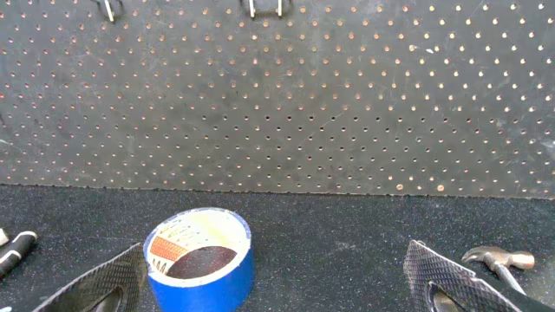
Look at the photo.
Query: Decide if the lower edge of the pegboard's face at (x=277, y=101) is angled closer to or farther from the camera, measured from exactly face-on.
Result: farther from the camera
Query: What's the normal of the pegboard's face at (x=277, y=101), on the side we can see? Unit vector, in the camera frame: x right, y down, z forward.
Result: [-0.07, 0.41, -0.91]
